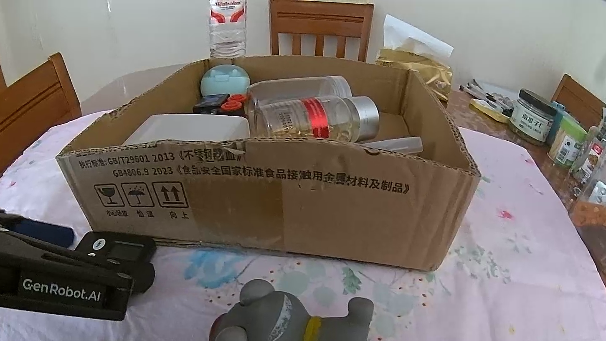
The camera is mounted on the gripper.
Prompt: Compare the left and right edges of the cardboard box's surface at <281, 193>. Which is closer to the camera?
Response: The right edge.

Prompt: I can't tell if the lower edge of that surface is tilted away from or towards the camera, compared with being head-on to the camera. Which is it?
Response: Away from the camera.

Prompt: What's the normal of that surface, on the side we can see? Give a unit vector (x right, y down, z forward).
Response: [-0.14, 0.53, -0.84]

